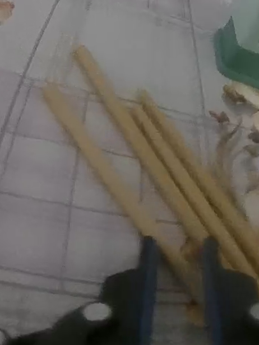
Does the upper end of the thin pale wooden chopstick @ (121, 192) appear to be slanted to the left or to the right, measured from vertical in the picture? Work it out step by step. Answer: Ends: upper (45, 86); lower (202, 294)
Result: Left
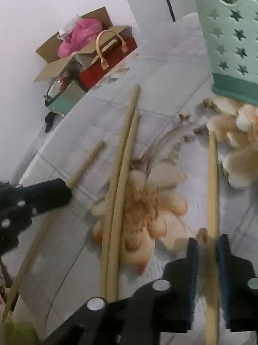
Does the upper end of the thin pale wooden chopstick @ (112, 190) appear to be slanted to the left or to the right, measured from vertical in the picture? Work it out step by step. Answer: Ends: upper (138, 85); lower (103, 297)
Result: Right
